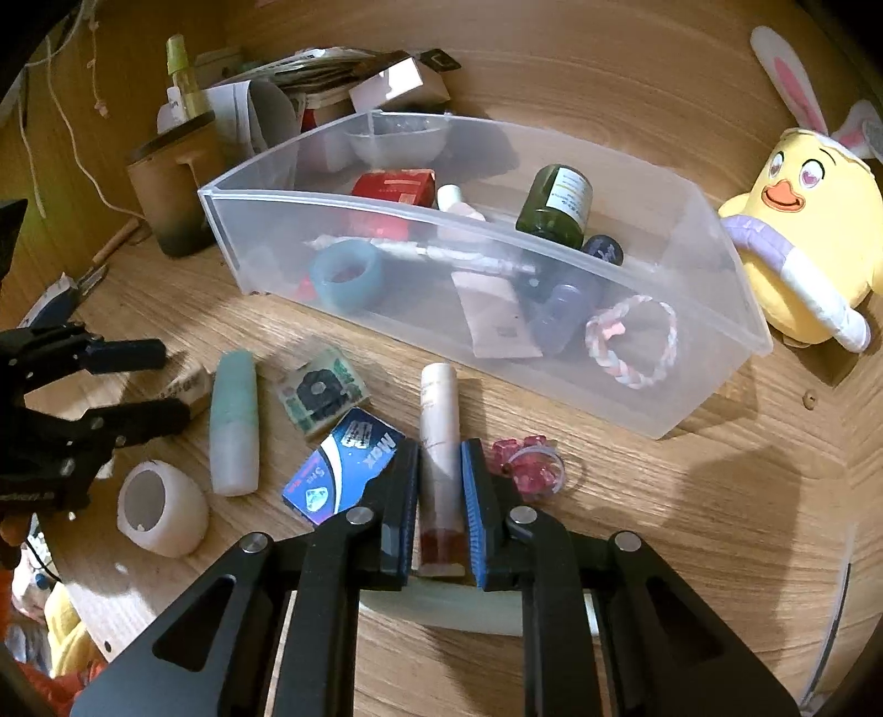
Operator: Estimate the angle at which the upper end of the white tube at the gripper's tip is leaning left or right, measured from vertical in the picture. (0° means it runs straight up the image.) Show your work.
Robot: Ends: upper [436, 363]; lower [446, 576]
Result: left by 2°
